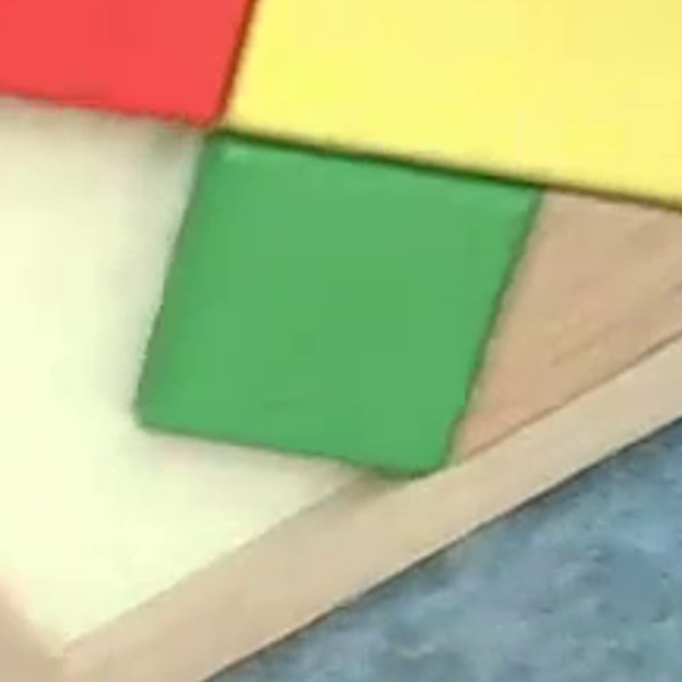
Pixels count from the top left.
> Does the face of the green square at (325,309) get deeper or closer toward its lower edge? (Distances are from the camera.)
Deeper.
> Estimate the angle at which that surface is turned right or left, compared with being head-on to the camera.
Right by 18°.
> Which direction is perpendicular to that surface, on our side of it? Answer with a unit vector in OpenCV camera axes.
[0.31, 0.31, -0.90]
